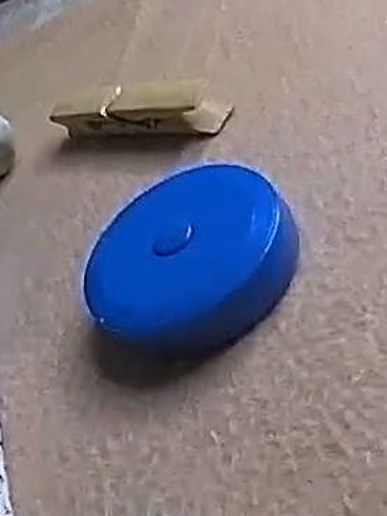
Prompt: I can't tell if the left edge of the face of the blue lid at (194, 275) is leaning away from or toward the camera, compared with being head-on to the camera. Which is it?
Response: away from the camera

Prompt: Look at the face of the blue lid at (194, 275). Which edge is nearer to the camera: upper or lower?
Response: the lower edge

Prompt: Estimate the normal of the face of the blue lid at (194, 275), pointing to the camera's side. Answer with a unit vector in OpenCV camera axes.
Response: [-0.47, -0.59, -0.66]

